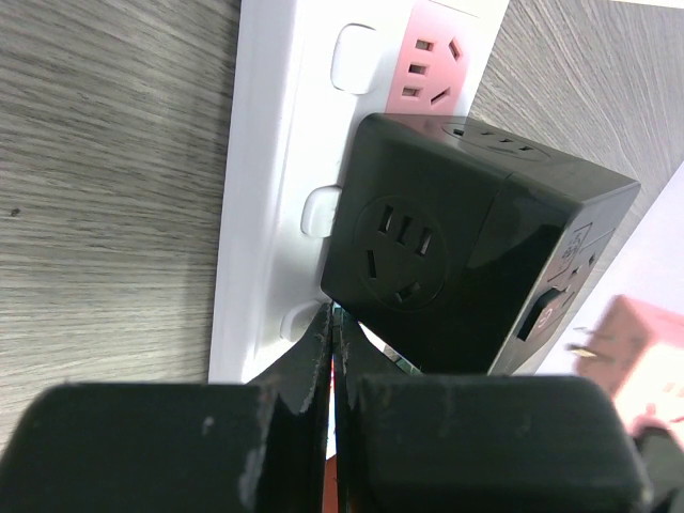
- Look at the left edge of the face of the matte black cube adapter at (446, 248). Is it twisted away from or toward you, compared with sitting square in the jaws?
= Away.
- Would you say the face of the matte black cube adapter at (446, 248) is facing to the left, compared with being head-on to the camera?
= Yes.
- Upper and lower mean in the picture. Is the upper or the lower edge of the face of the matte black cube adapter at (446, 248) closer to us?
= The upper edge.
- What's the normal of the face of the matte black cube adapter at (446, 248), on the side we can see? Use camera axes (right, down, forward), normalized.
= (-0.72, 0.19, -0.67)
